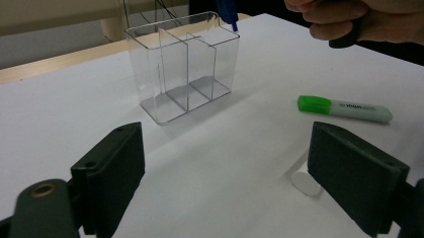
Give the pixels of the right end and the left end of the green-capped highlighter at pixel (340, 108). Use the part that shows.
(392, 115) and (297, 102)

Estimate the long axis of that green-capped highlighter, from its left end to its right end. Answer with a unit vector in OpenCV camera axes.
x=0.98, y=0.15, z=-0.11

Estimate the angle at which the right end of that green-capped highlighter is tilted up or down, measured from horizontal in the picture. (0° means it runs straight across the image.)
8 degrees down

